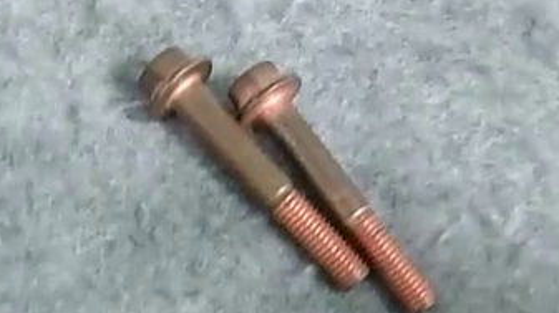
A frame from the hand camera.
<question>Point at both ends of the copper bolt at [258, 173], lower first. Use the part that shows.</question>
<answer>[358, 283] and [154, 57]</answer>
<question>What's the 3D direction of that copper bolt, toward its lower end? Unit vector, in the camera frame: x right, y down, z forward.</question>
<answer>(0.67, 0.72, -0.17)</answer>
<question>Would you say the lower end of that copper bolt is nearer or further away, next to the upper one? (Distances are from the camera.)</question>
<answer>Nearer</answer>
